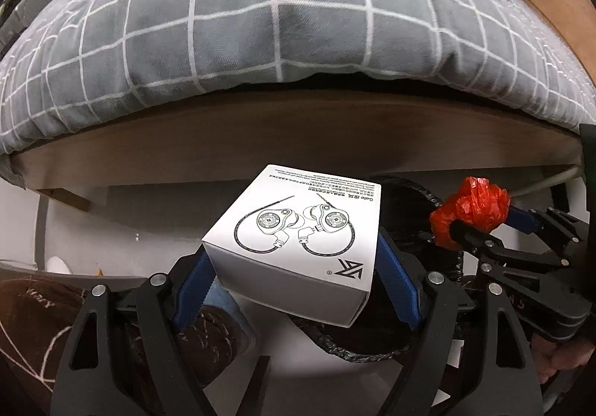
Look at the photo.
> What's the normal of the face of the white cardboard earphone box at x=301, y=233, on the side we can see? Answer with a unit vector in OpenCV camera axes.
(0.02, -0.74, -0.67)
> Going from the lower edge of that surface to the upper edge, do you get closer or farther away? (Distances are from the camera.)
farther away
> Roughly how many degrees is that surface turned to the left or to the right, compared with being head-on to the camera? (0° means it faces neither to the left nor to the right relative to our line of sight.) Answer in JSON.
{"direction": "right", "degrees": 2}
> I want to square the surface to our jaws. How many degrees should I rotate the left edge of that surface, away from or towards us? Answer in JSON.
{"turn": "none", "degrees": 0}
